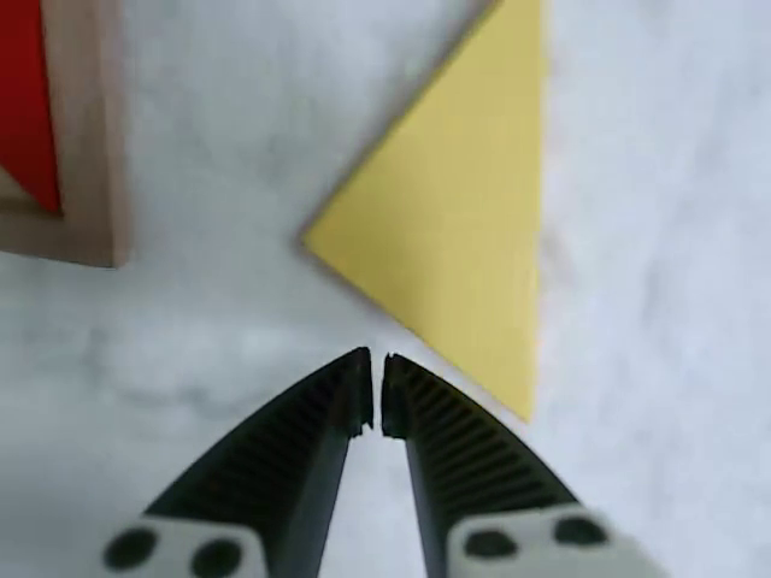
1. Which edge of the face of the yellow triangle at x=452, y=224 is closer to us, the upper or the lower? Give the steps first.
Normal (right, down, forward): x=-0.02, y=0.41, z=-0.91
Result: The upper edge
